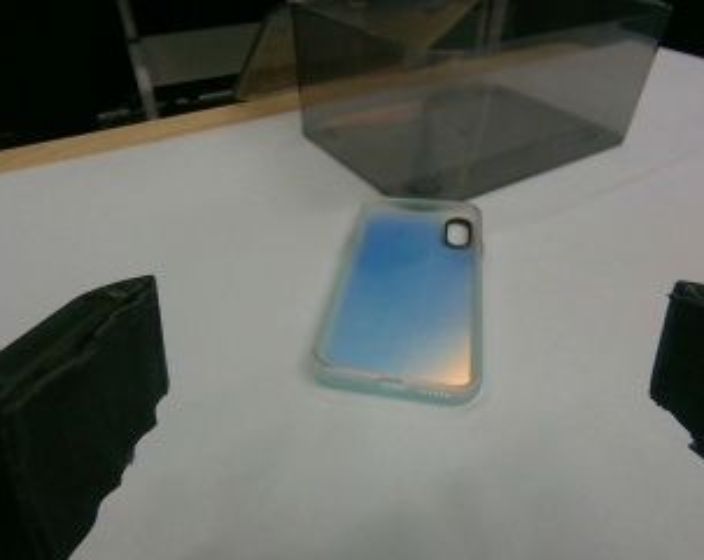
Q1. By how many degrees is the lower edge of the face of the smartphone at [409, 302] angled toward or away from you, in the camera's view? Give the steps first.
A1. Normal (right, down, forward): (0.00, -0.78, -0.63)
Result: Toward me by 49°

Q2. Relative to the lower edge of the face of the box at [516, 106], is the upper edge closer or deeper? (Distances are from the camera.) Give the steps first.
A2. Normal (right, down, forward): (0.52, 0.53, -0.66)
Result: Closer

